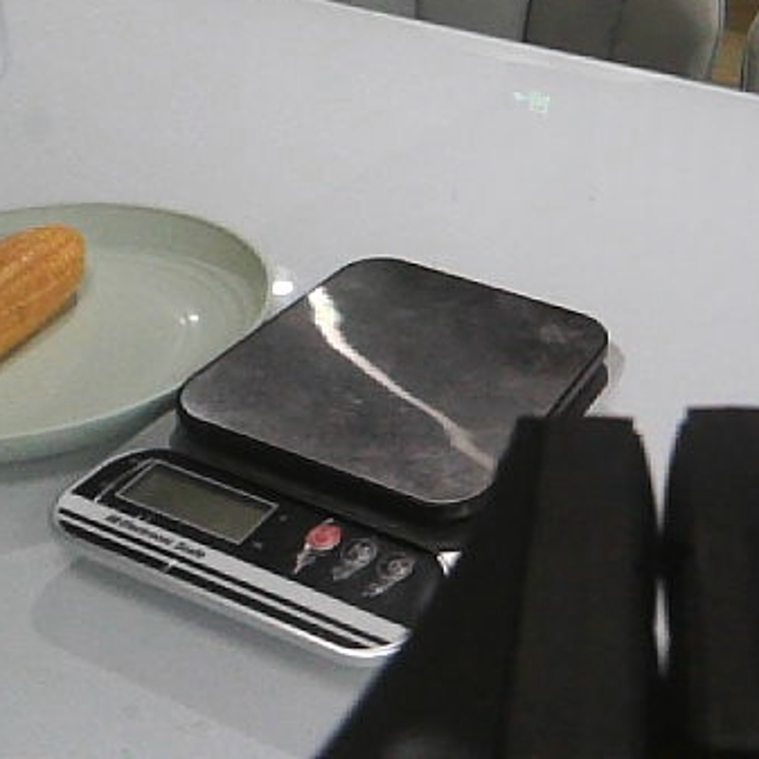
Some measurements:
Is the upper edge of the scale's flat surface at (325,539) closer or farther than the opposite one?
farther
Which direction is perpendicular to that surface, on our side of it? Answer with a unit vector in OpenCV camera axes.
[-0.07, -0.76, -0.65]
